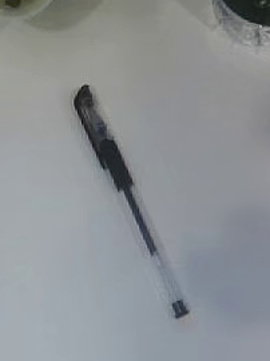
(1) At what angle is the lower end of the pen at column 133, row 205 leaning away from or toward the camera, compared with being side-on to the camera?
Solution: 14° toward the camera
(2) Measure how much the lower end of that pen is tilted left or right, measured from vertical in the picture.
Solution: 26° right
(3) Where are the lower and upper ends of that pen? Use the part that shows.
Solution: column 186, row 315 and column 77, row 88
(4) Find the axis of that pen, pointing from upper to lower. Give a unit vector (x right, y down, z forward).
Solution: x=0.42, y=0.87, z=-0.27
